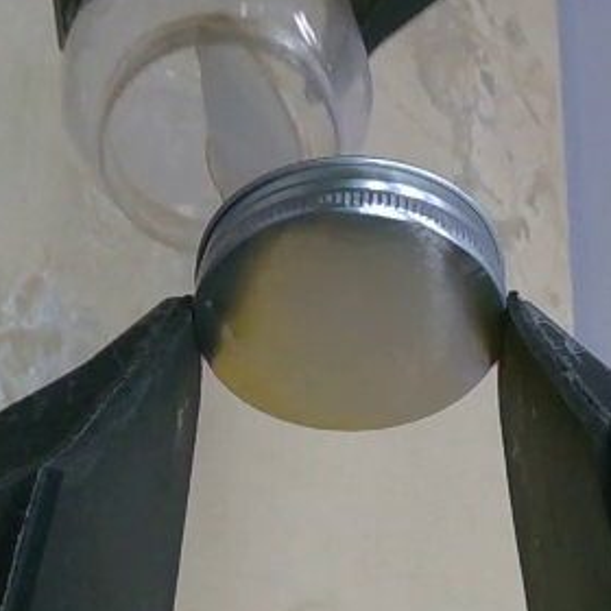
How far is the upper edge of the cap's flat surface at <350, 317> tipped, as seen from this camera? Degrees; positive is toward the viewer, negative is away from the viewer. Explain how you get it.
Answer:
Normal (right, down, forward): x=-0.05, y=0.69, z=-0.73
Result: 44
